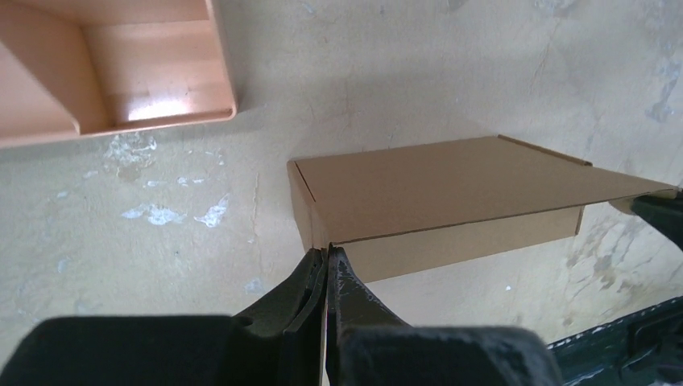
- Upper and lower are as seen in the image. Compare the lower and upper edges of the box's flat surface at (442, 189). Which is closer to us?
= the lower edge
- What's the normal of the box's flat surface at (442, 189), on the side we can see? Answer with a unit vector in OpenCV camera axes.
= (-0.04, -0.93, -0.37)
